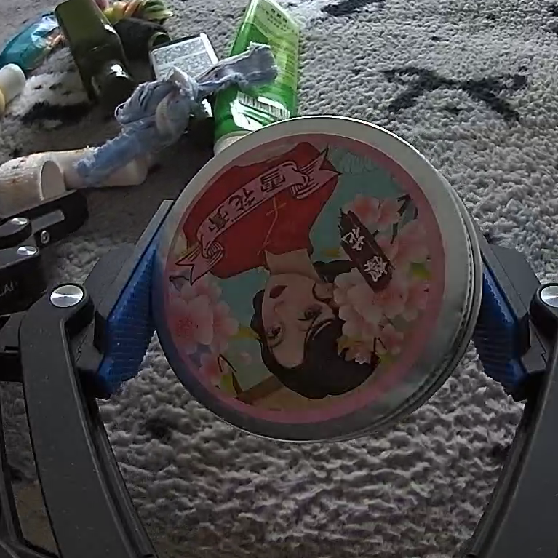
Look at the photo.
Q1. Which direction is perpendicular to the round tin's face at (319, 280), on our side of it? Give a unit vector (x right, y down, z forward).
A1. x=-0.37, y=-0.16, z=-0.92

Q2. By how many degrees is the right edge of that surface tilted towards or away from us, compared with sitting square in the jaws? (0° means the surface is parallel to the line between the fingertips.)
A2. 19° towards

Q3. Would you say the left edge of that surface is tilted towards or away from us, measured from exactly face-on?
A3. Away

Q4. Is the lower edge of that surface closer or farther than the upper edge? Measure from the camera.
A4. Closer

